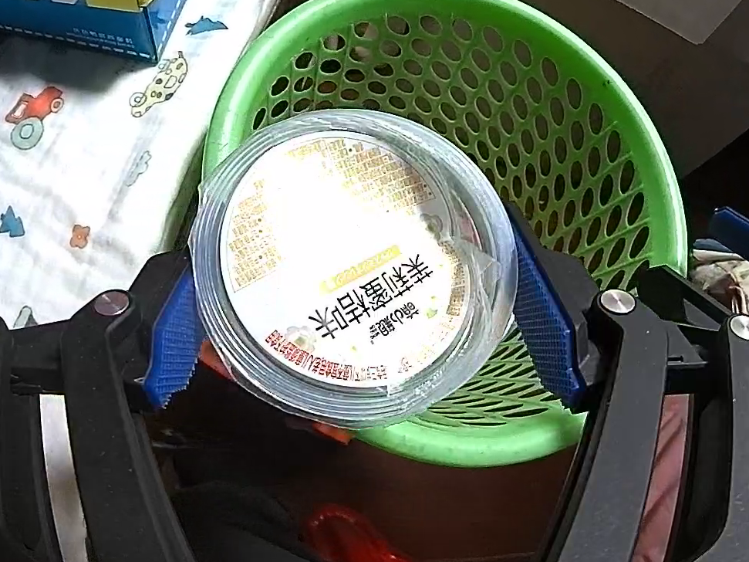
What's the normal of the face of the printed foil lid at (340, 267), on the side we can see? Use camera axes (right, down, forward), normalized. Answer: [0.29, -0.26, -0.92]
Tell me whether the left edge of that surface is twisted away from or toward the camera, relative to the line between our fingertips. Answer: toward
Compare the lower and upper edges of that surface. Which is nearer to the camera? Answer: lower
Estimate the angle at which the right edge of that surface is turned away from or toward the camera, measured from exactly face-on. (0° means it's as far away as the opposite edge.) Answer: 14 deg away
